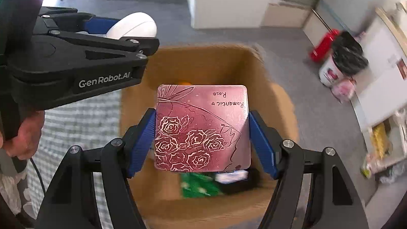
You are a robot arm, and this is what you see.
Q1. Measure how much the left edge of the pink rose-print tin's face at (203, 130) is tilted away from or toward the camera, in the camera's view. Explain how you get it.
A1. Normal (right, down, forward): (0.03, -0.08, -1.00)
Result: 1° toward

